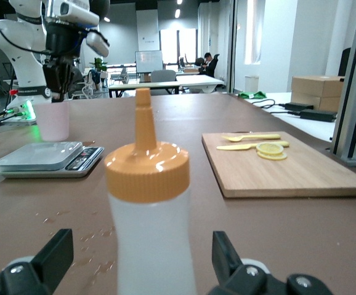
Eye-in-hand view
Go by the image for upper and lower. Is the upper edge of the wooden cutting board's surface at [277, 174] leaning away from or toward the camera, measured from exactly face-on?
away from the camera
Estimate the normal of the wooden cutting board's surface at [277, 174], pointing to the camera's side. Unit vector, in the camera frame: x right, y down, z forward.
x=-0.02, y=-0.94, z=-0.34
